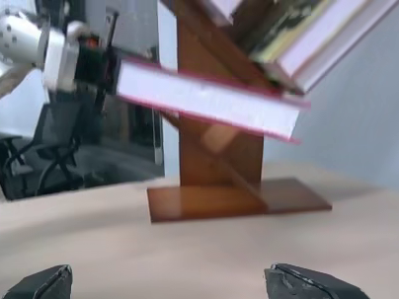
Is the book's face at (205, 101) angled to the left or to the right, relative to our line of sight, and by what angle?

to the left by 6 deg

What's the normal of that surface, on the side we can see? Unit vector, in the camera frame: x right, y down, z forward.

(-0.11, 0.04, -0.99)

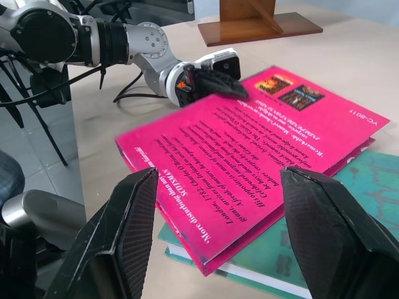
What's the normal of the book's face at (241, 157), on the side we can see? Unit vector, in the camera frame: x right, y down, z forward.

(-0.08, -0.73, -0.68)

